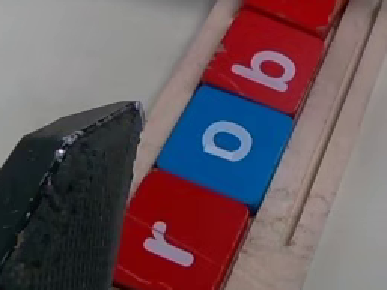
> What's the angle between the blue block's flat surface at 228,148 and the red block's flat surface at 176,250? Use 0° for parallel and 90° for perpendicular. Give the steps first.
Normal (right, down, forward): x=-0.02, y=-0.48, z=-0.88
Other normal: x=-0.03, y=-0.46, z=-0.89
Result: 1°
